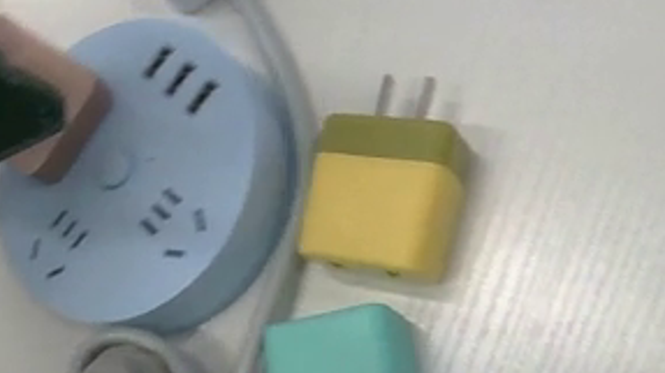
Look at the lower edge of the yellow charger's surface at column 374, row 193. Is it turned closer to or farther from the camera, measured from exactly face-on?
Closer.

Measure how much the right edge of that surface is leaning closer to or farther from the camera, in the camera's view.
20° closer.

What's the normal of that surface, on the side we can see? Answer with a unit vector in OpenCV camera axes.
[-0.36, -0.29, -0.89]

